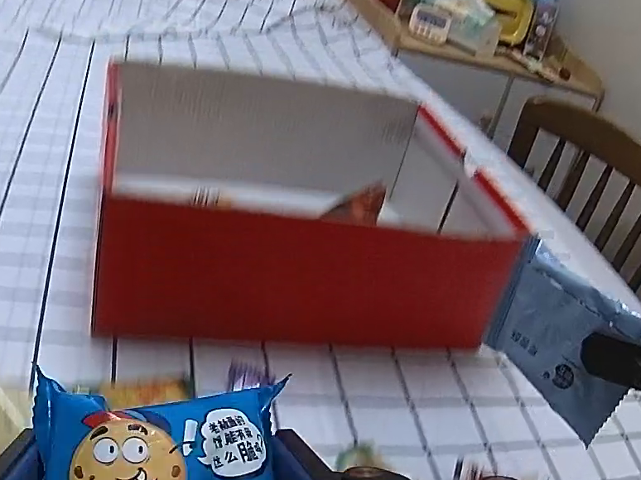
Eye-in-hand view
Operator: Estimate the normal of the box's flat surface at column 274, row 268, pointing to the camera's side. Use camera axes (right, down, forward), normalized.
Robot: [0.21, 0.64, -0.73]
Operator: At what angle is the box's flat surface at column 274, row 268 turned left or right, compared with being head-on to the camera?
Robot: 12° right.
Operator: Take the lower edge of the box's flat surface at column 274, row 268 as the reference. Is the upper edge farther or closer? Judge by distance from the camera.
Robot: Closer.
